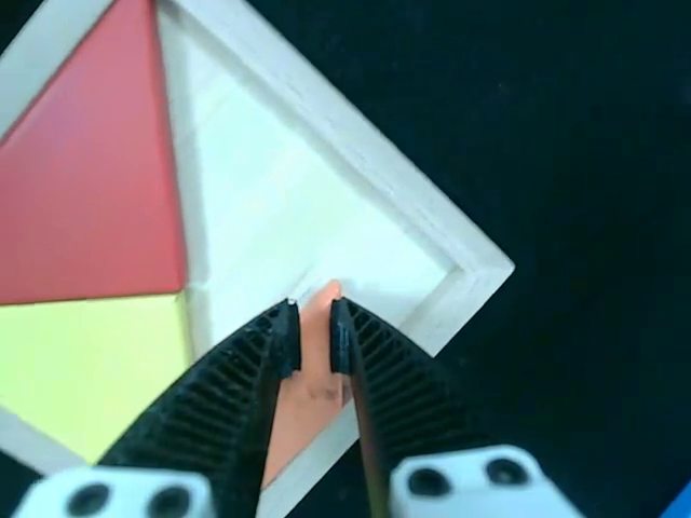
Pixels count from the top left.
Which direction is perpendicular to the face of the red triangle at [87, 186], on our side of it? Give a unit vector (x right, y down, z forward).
(0.14, 0.23, -0.96)
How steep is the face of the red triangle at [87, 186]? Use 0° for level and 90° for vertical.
1°.
